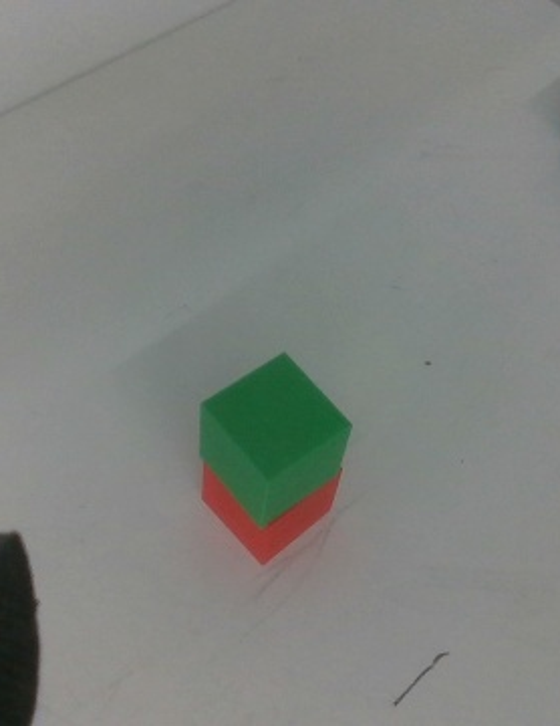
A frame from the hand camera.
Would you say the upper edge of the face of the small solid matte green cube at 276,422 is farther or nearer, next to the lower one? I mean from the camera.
Farther.
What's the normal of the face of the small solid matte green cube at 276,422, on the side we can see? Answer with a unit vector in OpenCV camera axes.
(0.08, -0.49, -0.87)
